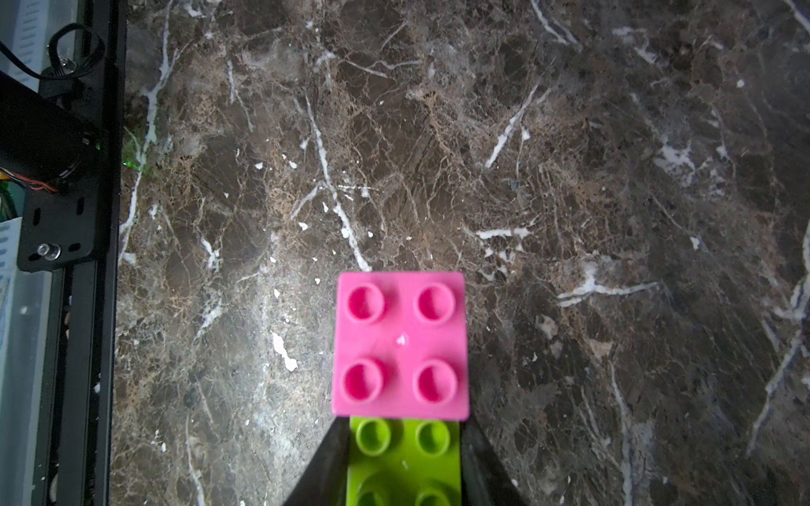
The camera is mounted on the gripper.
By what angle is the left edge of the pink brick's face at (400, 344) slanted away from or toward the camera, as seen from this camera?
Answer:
Away by 6°.
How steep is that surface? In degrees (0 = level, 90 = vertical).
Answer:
3°.
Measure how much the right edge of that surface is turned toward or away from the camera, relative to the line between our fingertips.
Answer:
Toward by 5°.
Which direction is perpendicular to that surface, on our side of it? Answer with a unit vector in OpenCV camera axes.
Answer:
(-0.08, -0.20, -0.98)
